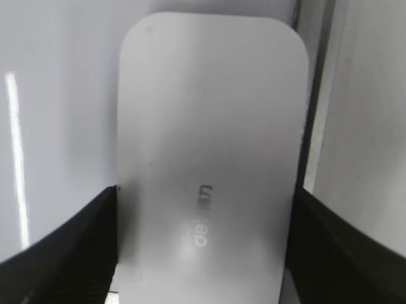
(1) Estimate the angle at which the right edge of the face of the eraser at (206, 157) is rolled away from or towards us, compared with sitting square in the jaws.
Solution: 4 degrees towards
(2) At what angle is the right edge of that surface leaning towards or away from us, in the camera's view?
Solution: 2 degrees towards
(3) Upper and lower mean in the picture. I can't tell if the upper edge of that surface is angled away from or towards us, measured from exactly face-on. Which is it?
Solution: towards
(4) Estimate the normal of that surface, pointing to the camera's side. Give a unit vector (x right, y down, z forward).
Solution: [-0.05, 0.20, -0.98]
